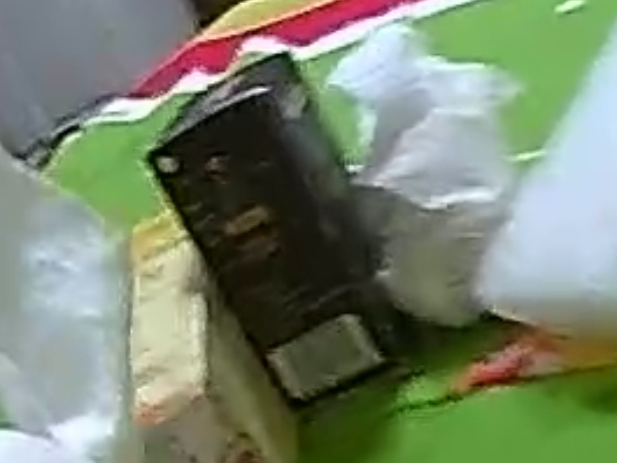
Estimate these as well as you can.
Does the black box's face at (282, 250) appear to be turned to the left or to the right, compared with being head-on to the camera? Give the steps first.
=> Normal (right, down, forward): [-0.16, 0.33, -0.93]
Result: Left
